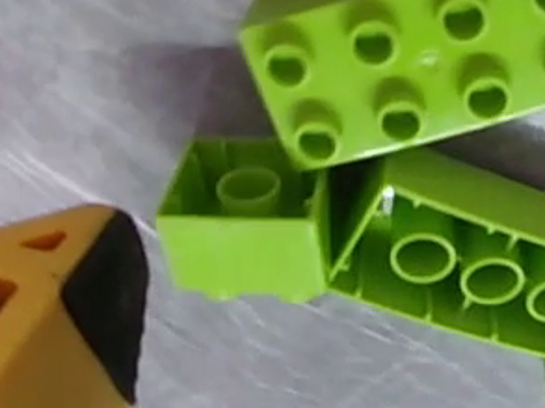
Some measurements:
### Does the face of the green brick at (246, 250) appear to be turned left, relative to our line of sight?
Yes.

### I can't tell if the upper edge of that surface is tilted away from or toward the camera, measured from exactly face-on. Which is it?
Toward.

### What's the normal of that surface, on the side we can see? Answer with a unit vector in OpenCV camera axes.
x=-0.18, y=0.58, z=-0.79

